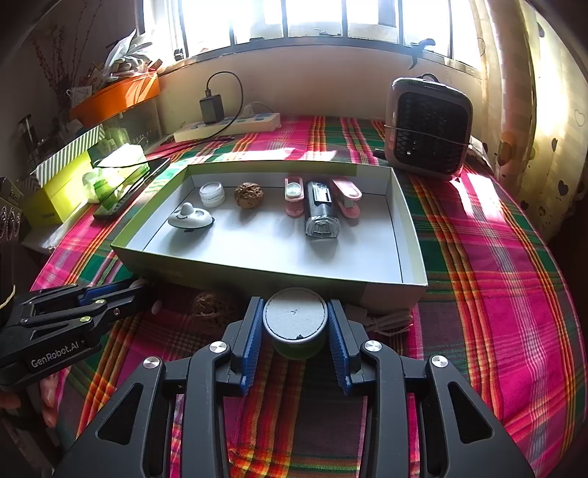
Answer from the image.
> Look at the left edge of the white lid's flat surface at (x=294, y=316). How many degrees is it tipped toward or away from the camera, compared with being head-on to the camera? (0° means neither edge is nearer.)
5° away
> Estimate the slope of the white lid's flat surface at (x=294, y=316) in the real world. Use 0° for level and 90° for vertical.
2°
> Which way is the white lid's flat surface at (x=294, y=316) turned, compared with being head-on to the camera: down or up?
up
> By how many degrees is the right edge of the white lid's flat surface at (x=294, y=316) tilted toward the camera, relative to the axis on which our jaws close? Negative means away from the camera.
5
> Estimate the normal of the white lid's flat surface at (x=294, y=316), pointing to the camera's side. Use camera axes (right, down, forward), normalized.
[-0.08, -0.70, -0.71]
